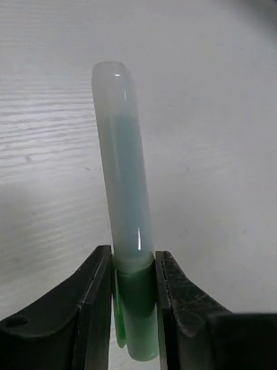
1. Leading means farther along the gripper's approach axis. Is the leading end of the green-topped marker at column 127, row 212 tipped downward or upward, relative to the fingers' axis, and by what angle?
44 deg up
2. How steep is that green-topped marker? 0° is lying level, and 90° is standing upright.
6 deg
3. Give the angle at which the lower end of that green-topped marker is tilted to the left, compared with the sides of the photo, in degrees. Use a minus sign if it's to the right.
-7
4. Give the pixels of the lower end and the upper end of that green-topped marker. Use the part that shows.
column 145, row 360 and column 109, row 62
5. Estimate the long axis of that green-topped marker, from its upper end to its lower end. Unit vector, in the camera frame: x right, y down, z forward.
(0.12, 0.99, -0.01)
